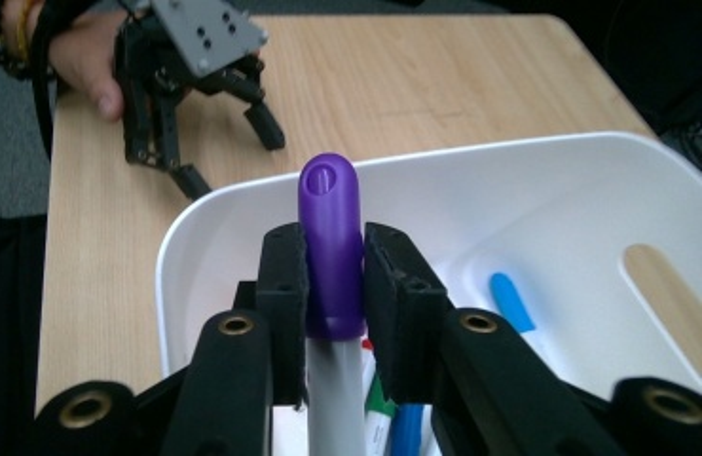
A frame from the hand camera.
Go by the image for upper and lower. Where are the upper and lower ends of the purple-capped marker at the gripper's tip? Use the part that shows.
column 326, row 152 and column 337, row 339
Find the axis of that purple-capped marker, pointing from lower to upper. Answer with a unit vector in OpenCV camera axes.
x=-0.07, y=-0.98, z=0.21
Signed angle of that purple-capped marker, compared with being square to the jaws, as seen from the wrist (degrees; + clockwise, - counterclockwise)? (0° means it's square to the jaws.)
-3
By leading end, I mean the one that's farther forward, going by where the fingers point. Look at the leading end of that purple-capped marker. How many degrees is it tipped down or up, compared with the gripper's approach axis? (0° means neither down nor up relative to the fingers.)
60 degrees up.
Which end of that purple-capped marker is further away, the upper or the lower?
Upper.
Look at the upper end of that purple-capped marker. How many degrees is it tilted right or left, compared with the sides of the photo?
3 degrees left.
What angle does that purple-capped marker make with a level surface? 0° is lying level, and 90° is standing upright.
17 degrees.
